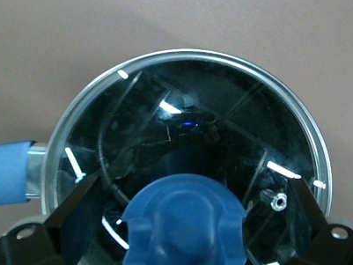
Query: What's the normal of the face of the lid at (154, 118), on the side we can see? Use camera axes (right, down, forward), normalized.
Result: (-0.05, 0.19, -0.98)
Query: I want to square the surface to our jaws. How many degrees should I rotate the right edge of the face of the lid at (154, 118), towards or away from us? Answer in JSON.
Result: {"turn": "towards", "degrees": 4}
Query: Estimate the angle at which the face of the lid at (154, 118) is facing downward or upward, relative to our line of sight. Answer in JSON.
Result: {"direction": "down", "degrees": 8}
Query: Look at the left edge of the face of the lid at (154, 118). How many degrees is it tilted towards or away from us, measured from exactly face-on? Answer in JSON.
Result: {"direction": "away", "degrees": 7}
